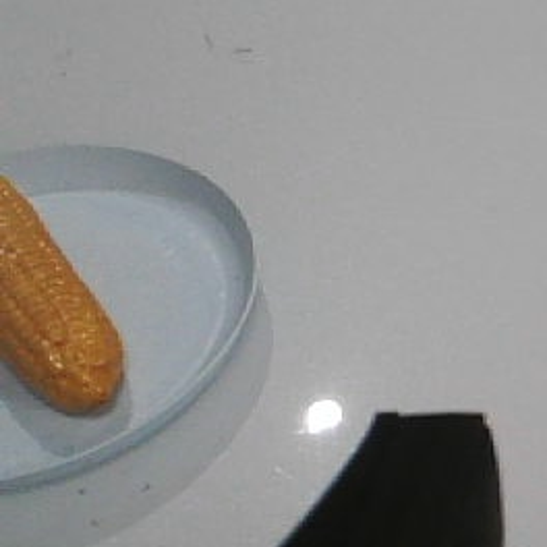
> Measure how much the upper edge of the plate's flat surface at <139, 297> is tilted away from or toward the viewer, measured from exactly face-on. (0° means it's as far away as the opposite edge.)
away by 40°
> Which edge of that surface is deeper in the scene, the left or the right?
left
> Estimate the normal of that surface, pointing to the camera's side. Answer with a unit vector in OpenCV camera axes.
x=-0.14, y=-0.64, z=-0.75
